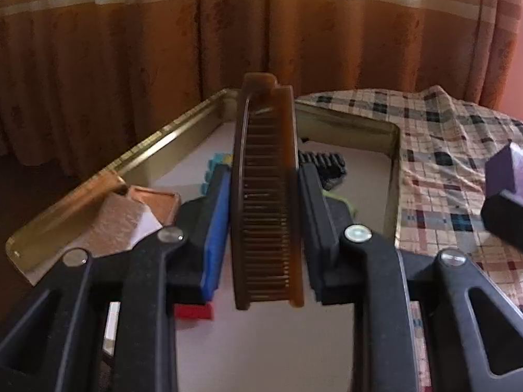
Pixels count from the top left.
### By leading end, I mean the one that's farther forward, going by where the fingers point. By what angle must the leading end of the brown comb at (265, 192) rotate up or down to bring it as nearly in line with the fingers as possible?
Turn it down by 36 degrees

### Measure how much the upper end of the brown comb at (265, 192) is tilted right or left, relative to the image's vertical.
0 degrees

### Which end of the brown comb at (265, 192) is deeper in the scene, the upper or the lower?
The upper end

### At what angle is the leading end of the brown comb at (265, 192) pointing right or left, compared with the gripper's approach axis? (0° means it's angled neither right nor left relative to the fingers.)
0 degrees

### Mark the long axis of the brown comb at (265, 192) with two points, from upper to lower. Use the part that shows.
(265, 72) and (266, 309)

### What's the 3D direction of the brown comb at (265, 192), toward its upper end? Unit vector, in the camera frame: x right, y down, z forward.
(0.00, -0.94, 0.34)

